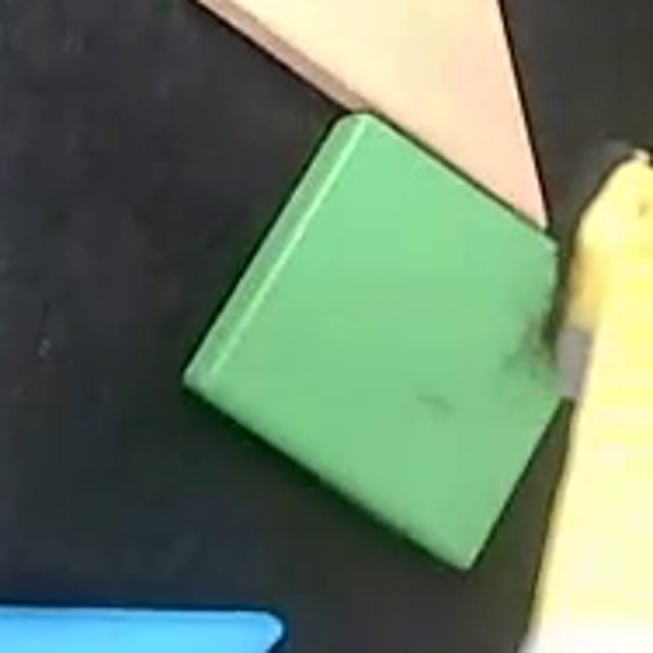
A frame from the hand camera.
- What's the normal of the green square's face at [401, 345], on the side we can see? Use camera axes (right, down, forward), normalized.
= [0.30, 0.11, -0.95]
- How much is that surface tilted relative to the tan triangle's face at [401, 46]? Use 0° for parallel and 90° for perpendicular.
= 5 degrees
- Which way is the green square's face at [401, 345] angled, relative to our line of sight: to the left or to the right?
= Right
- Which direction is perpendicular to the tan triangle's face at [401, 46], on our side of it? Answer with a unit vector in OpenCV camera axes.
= [0.32, 0.02, -0.95]
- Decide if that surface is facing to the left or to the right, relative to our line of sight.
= Right
